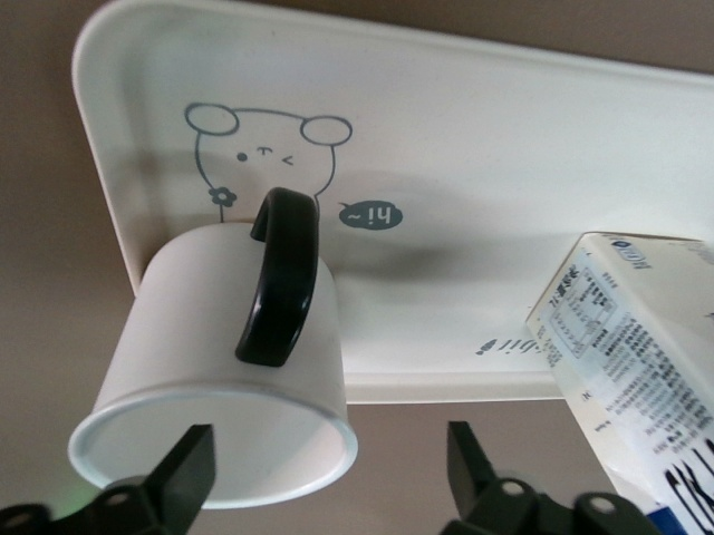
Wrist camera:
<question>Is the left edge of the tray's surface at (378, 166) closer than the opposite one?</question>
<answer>yes</answer>
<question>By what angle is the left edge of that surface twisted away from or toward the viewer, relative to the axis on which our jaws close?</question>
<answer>5 degrees toward</answer>
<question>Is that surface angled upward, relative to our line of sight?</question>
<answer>no</answer>
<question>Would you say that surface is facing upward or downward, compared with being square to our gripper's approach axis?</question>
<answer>down</answer>
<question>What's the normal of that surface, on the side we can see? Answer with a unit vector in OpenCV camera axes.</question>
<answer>[0.10, 0.68, -0.73]</answer>
